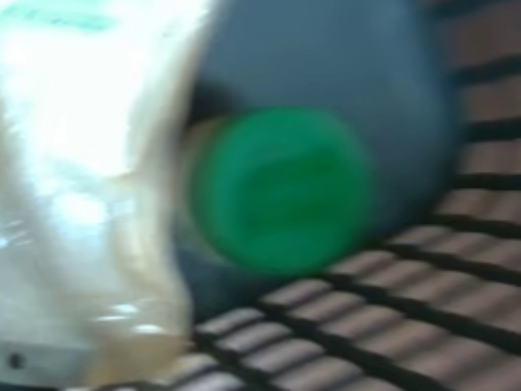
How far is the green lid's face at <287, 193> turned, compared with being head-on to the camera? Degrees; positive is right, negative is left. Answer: 23
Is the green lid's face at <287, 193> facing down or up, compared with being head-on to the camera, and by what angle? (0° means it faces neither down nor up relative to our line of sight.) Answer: down by 5°
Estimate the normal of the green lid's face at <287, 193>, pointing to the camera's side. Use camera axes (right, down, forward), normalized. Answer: (0.35, 0.08, -0.93)
